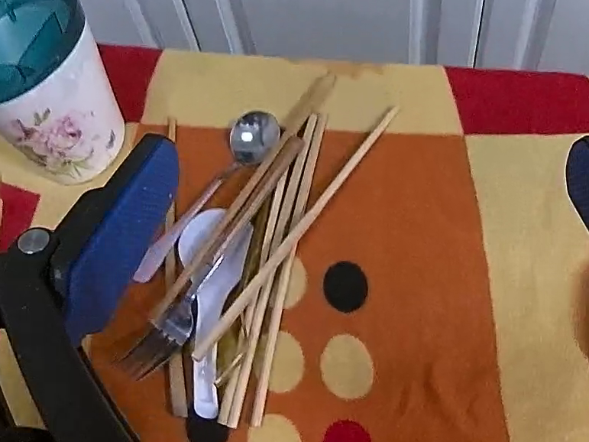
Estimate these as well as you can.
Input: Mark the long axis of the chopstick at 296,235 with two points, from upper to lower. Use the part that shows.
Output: 394,105 and 193,357
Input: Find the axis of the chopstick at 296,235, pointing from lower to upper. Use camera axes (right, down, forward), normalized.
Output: [0.59, -0.75, 0.30]
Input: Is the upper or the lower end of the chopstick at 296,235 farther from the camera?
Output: upper
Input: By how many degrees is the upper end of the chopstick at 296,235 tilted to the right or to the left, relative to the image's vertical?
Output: 39 degrees right
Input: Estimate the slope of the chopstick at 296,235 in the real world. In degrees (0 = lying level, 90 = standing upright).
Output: 3 degrees
